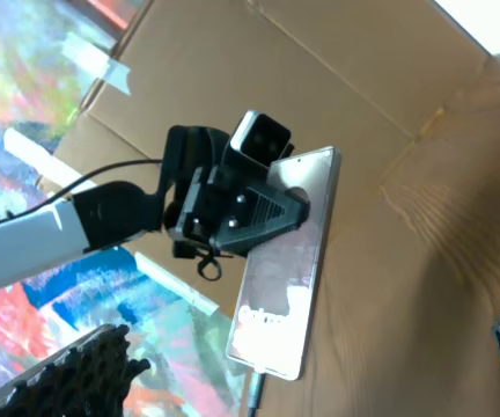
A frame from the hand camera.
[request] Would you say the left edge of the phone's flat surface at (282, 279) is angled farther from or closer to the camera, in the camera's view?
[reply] farther
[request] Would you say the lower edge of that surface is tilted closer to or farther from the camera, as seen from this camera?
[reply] closer
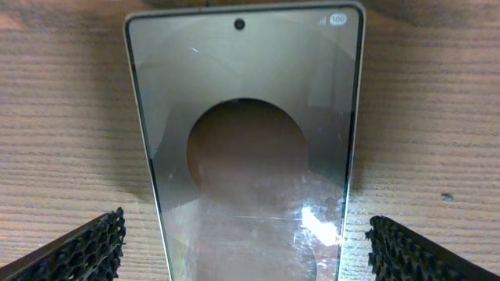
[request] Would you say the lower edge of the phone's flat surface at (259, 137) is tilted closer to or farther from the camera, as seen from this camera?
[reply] farther
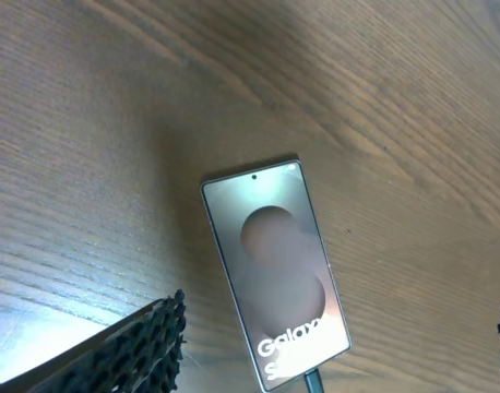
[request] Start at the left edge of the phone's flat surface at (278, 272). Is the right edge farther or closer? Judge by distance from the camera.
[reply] farther
